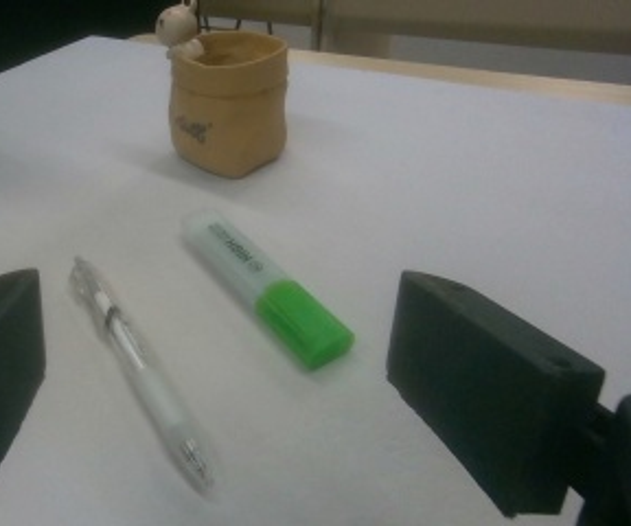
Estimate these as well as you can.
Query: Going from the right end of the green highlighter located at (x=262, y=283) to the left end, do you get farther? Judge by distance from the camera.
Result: yes
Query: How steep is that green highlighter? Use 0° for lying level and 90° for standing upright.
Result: 1 degree
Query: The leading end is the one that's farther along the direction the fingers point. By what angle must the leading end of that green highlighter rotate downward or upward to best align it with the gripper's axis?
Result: turn it 18 degrees downward
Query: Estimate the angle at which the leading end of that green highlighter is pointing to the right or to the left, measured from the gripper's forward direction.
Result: 27 degrees to the left
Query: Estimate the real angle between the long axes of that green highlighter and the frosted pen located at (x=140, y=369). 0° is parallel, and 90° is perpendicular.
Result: 3 degrees
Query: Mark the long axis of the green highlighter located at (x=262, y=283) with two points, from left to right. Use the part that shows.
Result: (x=191, y=213) and (x=337, y=358)
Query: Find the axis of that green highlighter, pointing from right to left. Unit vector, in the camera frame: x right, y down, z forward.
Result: x=-0.62, y=-0.53, z=0.58
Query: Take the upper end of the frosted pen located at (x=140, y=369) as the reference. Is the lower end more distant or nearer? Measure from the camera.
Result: nearer
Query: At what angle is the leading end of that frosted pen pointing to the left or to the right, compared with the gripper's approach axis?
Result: 29 degrees to the left
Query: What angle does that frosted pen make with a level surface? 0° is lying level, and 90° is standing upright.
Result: 1 degree
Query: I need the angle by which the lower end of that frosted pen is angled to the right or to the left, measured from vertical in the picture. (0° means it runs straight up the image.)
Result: 31 degrees to the right
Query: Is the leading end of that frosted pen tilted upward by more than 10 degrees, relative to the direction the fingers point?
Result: yes
